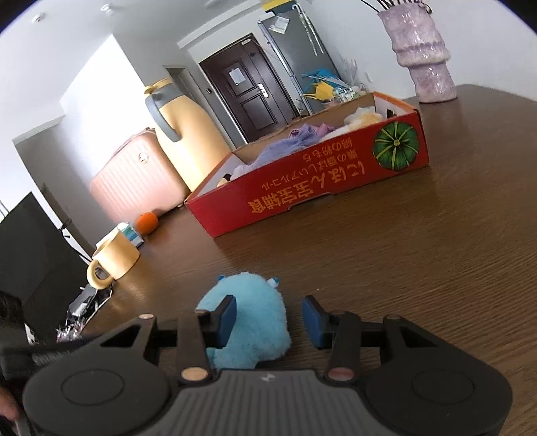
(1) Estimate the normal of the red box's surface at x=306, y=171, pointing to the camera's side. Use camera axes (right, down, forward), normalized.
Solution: (-0.13, 0.60, -0.79)
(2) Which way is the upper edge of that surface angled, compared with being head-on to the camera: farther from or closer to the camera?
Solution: closer to the camera
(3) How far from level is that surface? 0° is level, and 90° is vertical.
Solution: 86 deg
